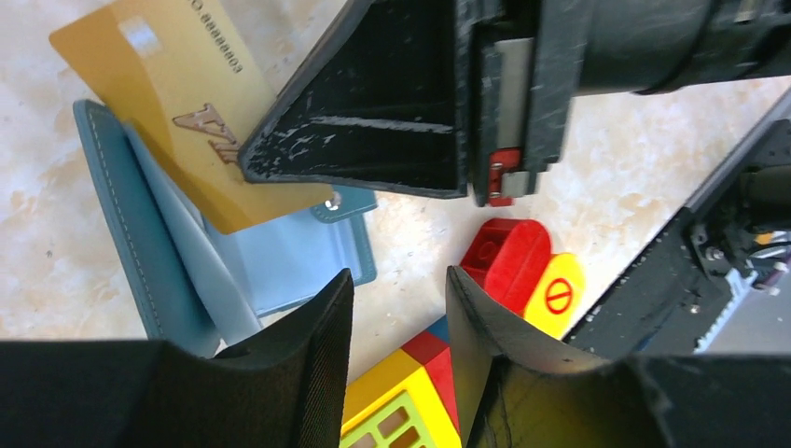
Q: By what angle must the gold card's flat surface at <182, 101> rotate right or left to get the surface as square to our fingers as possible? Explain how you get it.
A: Normal (right, down, forward): x=0.03, y=0.61, z=-0.79
Fingers: x=0.01, y=-0.76, z=0.65
Result: turn it left by 2 deg
